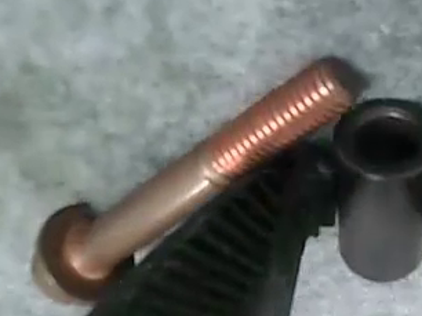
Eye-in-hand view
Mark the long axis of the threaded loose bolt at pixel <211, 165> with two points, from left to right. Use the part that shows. <38, 285> and <355, 65>
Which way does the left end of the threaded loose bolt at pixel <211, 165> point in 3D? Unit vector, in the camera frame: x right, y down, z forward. [-0.63, 0.45, 0.63]
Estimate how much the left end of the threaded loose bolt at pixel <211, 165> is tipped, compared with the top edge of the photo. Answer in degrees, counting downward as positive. 35
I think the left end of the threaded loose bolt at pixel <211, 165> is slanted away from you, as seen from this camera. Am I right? Yep.
